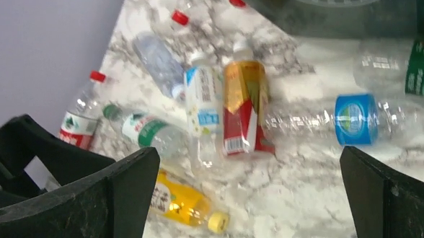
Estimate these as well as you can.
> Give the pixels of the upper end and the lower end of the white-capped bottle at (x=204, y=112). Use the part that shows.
(x=200, y=50) and (x=208, y=174)
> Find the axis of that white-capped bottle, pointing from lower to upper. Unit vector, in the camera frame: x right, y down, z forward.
(-0.06, -0.93, 0.36)
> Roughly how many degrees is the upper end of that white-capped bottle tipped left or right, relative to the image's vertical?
Left by 3 degrees
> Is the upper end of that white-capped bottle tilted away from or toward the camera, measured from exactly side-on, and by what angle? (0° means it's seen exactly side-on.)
Away by 23 degrees
